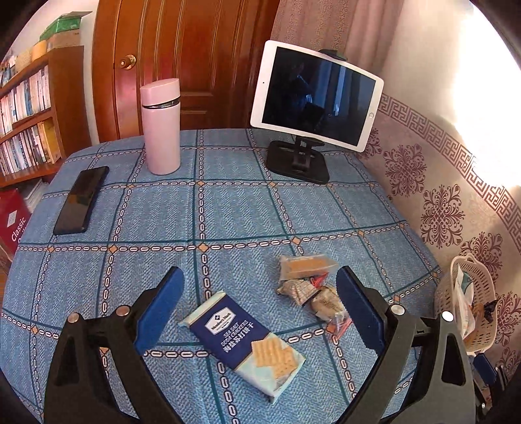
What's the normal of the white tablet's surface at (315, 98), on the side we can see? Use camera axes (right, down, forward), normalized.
[0.03, 0.58, -0.82]
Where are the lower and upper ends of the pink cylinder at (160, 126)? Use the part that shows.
(163, 174) and (161, 79)
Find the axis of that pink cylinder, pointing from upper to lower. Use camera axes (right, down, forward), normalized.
[-0.22, 0.69, 0.69]
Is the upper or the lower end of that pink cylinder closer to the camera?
The upper end
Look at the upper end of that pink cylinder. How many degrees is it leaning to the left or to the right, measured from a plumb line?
3° to the right
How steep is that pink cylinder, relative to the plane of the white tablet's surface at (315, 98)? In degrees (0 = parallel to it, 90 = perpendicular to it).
10°
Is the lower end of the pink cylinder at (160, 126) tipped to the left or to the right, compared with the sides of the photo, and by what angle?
1° to the right
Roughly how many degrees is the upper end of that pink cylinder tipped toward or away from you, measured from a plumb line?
1° toward me
